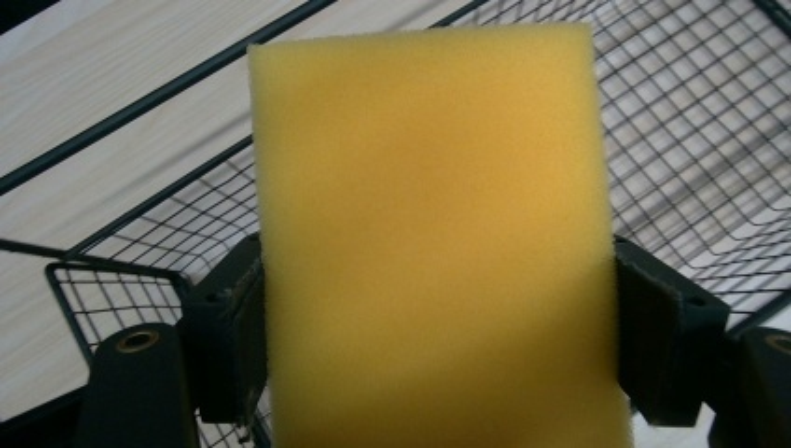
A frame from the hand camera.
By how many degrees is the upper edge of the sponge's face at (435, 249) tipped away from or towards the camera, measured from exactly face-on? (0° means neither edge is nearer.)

Towards the camera by 5 degrees

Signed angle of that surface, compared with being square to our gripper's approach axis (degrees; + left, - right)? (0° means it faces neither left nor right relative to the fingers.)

-2

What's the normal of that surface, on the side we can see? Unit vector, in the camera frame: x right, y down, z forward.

(0.03, 0.02, -1.00)

